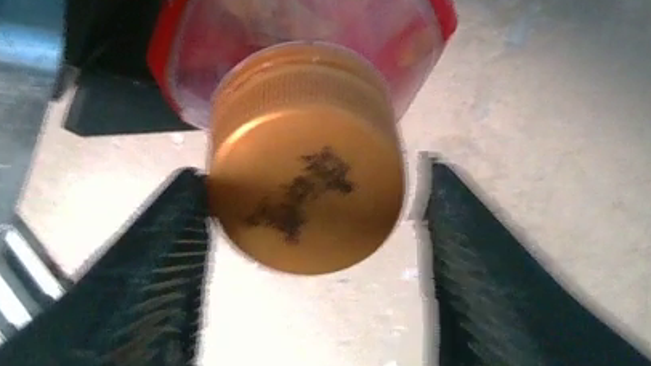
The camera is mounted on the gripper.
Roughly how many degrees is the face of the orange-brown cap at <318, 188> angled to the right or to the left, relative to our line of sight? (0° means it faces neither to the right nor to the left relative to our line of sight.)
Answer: 1° right.
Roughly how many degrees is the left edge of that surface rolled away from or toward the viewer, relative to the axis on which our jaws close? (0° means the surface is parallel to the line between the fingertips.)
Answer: 1° toward.
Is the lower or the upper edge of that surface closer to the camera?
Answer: Upper.
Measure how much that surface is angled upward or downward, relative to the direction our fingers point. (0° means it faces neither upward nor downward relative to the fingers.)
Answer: 12° up.
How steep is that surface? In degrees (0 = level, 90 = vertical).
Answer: 33°.
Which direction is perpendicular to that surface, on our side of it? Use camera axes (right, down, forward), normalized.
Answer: [0.02, 0.55, -0.84]
